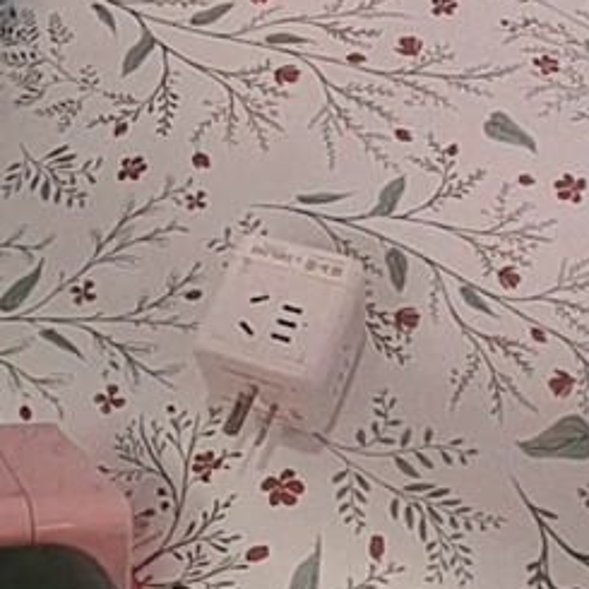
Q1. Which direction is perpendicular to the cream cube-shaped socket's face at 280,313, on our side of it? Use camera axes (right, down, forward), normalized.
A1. (-0.10, -0.48, -0.87)

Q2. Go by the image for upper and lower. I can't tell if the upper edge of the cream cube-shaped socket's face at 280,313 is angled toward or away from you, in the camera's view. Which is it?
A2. away from me

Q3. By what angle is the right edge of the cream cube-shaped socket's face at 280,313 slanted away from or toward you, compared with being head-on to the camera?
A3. 7 degrees toward me

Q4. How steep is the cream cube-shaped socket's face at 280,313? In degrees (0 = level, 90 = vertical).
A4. 1 degree

